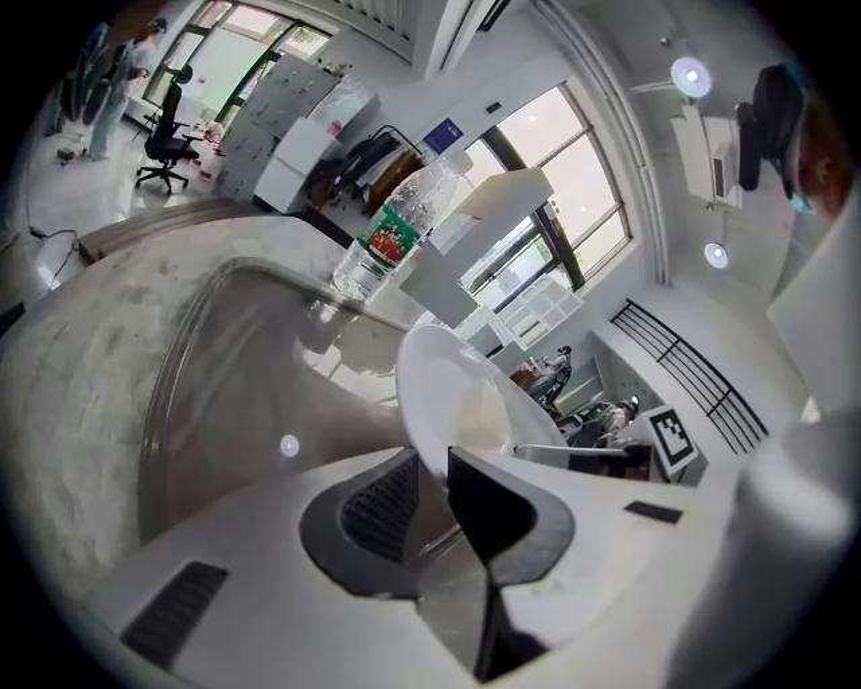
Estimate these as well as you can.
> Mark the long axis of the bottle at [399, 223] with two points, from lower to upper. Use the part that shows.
[346, 294] and [465, 153]
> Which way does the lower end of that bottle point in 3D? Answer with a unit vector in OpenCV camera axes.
(-0.65, 0.72, 0.25)
